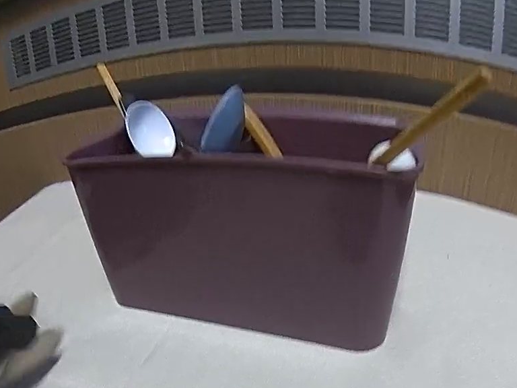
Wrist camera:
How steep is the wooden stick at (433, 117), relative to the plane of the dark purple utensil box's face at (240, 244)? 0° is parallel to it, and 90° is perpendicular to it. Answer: 27°
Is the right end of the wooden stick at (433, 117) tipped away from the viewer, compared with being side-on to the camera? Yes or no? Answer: no
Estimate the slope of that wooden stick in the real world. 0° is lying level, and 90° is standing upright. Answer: 45°
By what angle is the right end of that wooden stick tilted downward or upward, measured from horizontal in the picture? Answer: 38° up
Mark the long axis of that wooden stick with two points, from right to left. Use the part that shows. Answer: (491, 73) and (375, 164)
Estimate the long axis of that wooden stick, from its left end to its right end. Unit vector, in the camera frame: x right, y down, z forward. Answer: (0.27, -0.41, -0.87)
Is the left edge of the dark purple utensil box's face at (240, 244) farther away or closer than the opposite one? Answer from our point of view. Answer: farther away
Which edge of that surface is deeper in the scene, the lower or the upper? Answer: lower
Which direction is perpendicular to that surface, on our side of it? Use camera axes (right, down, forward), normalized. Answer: (-0.35, 0.42, -0.84)
